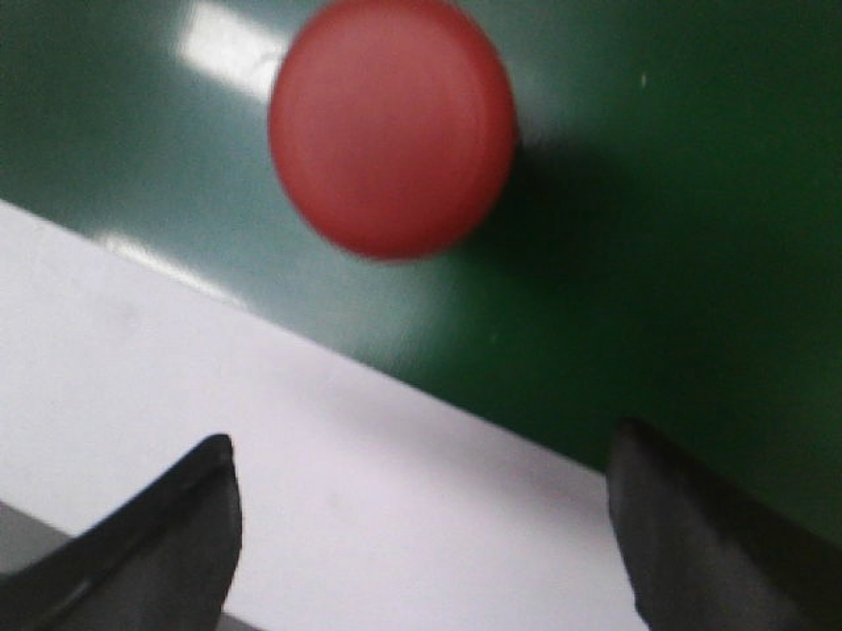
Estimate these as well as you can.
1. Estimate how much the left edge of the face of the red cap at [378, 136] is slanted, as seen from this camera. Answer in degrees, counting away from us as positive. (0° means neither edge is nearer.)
11
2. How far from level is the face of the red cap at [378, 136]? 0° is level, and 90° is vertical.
2 degrees
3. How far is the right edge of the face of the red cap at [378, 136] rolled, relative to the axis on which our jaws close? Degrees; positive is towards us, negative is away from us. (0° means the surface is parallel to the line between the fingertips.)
7
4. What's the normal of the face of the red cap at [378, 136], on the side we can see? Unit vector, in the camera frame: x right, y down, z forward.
[-0.12, 0.23, -0.97]
